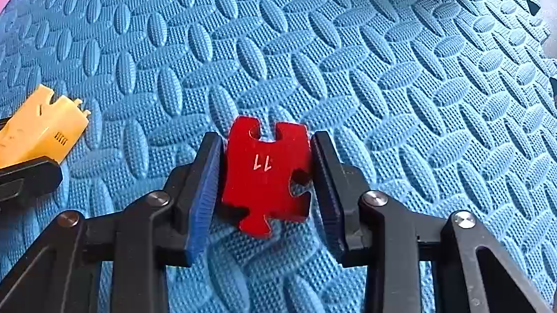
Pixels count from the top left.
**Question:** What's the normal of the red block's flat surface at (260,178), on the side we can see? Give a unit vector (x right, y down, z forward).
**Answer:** [-0.04, -0.26, -0.96]

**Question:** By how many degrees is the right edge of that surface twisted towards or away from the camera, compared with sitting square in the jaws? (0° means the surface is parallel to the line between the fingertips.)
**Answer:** Towards by 5°.

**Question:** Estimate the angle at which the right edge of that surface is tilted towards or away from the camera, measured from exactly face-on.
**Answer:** Towards by 6°.

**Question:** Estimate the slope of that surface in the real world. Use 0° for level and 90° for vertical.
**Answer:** 7°.

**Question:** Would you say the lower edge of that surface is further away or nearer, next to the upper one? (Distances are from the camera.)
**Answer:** Nearer.

